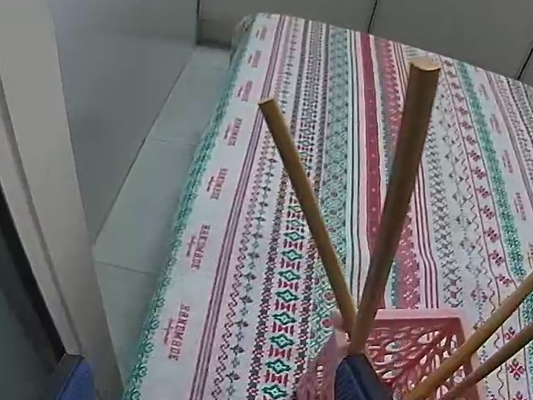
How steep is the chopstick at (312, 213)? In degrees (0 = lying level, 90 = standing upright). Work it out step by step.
Ends: lower (354, 329); upper (265, 98)
Axis, upper to lower (right, down, forward): (0.37, 0.87, 0.33)
Up: (0.17, -0.67, -0.72)
Result: 49 deg
